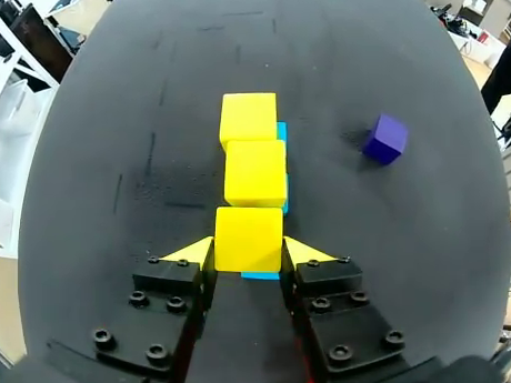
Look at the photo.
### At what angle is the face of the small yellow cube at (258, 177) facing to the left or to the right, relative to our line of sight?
left by 4°

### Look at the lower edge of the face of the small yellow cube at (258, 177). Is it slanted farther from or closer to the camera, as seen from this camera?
closer

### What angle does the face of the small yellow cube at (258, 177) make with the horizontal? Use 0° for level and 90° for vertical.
13°

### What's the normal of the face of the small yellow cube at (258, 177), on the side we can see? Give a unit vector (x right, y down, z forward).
(-0.07, -0.42, -0.90)

